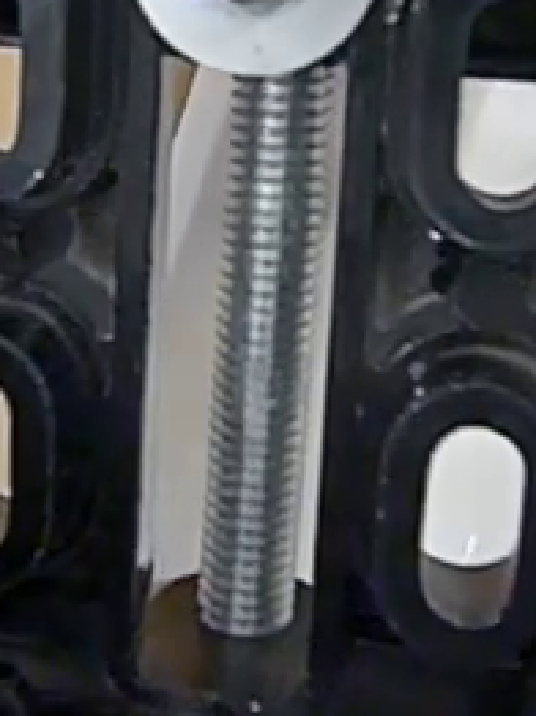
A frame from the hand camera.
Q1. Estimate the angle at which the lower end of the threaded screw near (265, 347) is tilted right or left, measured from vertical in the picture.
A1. left by 4°

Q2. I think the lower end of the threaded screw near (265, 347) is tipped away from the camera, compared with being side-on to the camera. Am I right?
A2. yes

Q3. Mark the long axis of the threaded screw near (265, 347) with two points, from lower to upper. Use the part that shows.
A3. (242, 643) and (287, 65)

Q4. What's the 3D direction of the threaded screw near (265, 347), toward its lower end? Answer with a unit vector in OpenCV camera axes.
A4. (-0.08, 0.96, 0.25)

